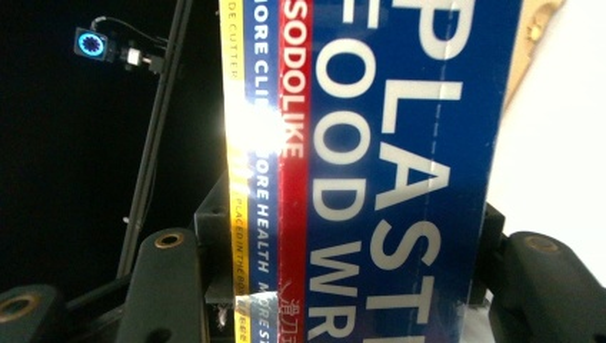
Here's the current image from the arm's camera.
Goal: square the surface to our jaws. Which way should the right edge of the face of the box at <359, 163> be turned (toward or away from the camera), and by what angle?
turn it 1° toward the camera

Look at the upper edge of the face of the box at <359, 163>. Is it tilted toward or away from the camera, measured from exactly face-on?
toward

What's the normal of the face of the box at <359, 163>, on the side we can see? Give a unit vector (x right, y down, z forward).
(0.03, 0.26, -0.97)

